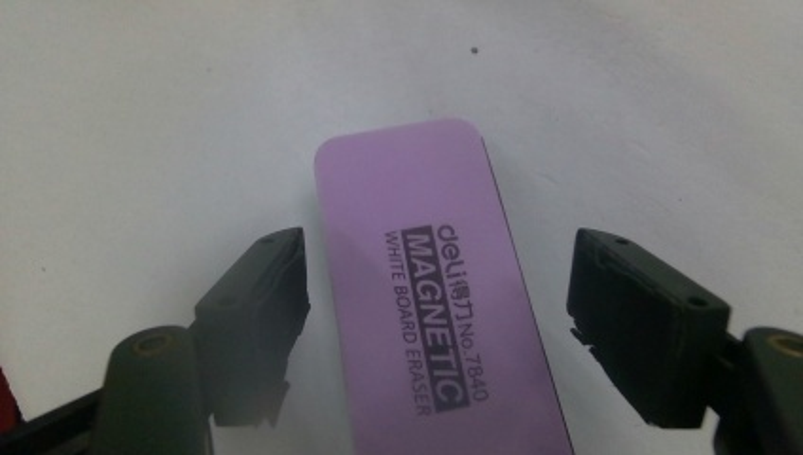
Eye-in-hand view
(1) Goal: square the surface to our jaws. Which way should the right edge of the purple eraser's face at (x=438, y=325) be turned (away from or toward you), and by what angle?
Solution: Turn it away from me by 2°
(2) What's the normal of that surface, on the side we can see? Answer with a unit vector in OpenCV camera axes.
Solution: [-0.02, -0.21, -0.98]
